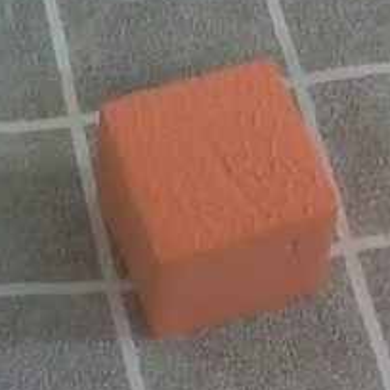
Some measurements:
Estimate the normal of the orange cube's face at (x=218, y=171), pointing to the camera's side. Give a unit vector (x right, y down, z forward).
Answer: x=0.06, y=-0.45, z=-0.89
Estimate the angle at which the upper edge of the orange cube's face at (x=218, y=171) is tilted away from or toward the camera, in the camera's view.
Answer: Away from the camera by 28 deg.
